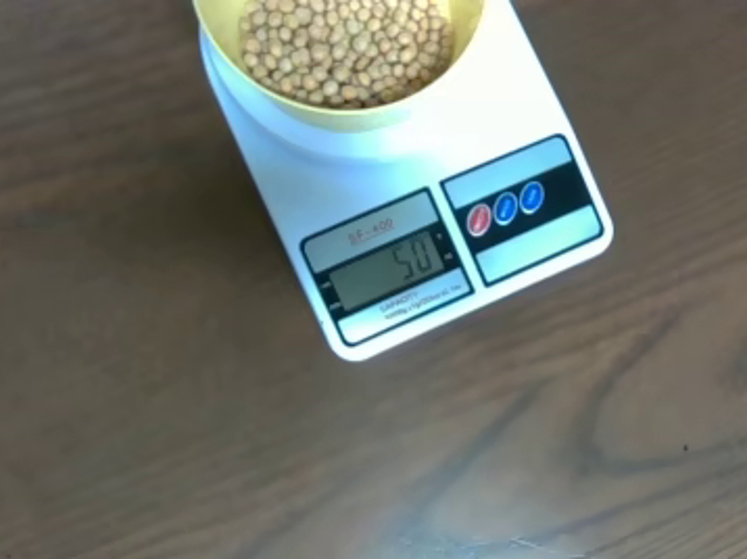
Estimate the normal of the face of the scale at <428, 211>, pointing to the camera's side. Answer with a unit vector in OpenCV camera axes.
[0.04, -0.15, -0.99]

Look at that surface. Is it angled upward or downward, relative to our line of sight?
upward

